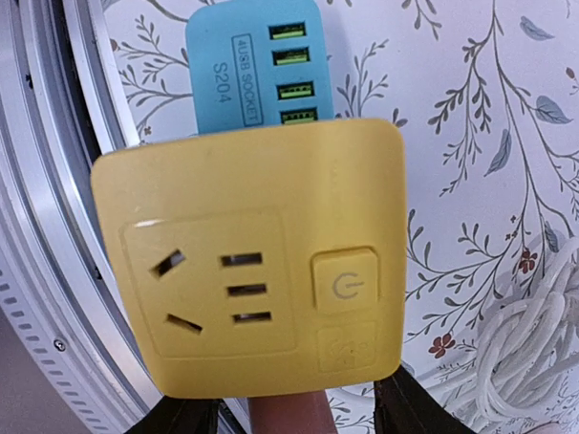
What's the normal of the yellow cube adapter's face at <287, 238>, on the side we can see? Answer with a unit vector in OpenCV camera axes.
[0.03, 0.27, -0.96]
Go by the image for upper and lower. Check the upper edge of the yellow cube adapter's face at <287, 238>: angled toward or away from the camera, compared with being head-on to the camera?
toward
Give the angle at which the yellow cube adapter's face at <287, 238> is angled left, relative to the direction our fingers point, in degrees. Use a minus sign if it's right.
-2
